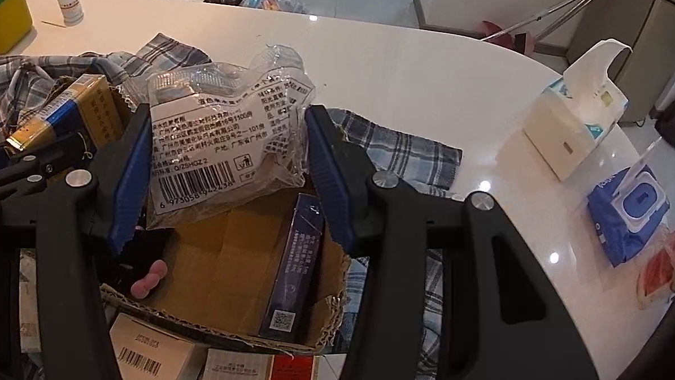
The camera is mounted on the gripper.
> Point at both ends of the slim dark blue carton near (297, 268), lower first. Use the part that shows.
(274, 339) and (315, 195)
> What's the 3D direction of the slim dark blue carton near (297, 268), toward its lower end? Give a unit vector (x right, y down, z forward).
[-0.13, 0.88, -0.46]
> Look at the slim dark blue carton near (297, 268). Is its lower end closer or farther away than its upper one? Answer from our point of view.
Closer.
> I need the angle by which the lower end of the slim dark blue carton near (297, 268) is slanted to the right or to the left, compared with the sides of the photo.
Left by 16 deg.
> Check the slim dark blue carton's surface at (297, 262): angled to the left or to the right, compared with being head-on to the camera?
Right.
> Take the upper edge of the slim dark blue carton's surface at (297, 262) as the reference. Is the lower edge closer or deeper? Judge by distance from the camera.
Closer.
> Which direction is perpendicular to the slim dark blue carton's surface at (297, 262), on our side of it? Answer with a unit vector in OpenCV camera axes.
[0.26, -0.41, -0.87]
